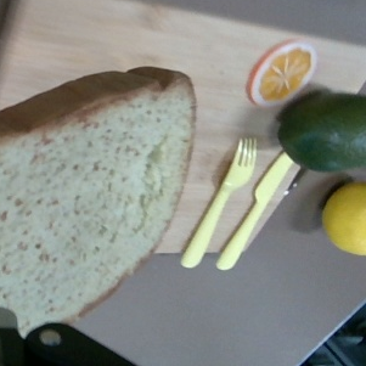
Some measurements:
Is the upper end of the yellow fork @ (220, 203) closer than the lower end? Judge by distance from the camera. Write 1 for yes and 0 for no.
1

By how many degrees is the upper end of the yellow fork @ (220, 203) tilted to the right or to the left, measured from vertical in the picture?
to the right by 29 degrees

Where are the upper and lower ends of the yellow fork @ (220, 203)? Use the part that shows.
(256, 139) and (184, 266)

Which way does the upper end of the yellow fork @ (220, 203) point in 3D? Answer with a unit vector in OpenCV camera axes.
(0.36, -0.76, -0.54)

